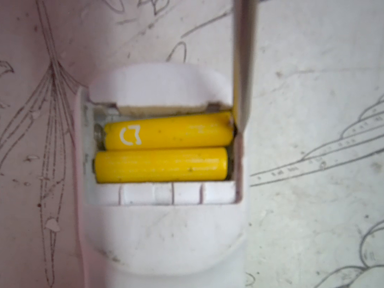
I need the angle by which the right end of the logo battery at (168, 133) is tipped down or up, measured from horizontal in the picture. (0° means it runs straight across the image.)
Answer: Up by 4 degrees.
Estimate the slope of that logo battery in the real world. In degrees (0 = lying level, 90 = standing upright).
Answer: 1 degree.
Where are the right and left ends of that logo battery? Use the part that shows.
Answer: (233, 129) and (103, 138)
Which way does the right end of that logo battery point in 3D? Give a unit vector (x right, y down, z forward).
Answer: [1.00, -0.05, 0.06]
